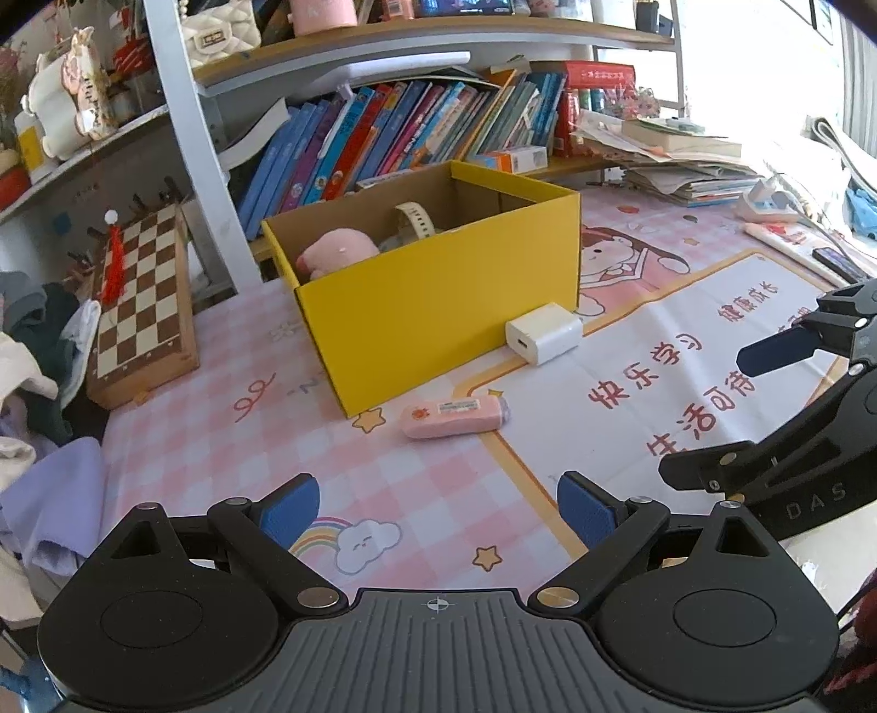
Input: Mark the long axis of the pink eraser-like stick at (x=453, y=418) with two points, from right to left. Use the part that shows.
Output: (x=507, y=411) and (x=399, y=425)
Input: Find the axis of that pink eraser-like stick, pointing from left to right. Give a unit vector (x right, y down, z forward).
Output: [0.99, -0.12, 0.06]
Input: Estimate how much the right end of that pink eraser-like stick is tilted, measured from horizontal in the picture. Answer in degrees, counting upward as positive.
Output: 7
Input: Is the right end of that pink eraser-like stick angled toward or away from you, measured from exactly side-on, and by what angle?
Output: Away from me by 5°.
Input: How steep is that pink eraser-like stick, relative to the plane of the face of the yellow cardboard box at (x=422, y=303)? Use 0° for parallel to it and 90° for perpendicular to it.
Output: 21°.
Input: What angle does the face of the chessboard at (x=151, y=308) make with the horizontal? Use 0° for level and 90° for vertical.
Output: 25°.
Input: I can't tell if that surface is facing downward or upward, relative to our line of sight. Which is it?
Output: Upward.
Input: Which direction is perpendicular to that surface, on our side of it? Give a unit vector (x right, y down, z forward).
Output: [0.04, -0.47, -0.88]
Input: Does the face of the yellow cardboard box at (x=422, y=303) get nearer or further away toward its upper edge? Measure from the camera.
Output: Nearer.
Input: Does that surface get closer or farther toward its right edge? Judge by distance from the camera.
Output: Farther.
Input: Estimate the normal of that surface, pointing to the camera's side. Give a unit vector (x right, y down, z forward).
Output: [0.47, 0.51, -0.72]
